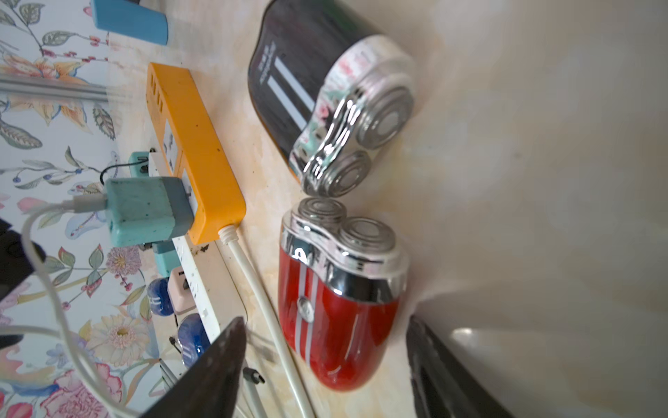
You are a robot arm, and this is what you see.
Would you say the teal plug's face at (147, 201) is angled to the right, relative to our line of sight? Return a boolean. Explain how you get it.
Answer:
Normal (right, down, forward): [0.64, -0.52, -0.57]
Result: true
